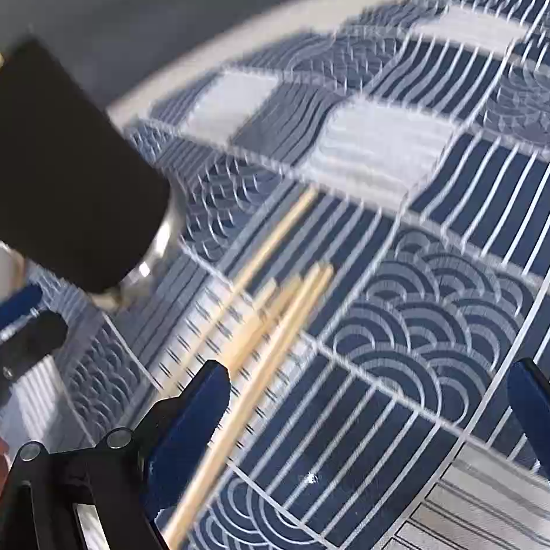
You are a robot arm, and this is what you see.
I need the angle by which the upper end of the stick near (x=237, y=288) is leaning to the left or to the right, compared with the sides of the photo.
right by 36 degrees
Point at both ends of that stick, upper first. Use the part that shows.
(x=314, y=189) and (x=166, y=391)
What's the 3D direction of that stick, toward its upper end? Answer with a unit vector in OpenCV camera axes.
x=0.60, y=-0.80, z=0.04
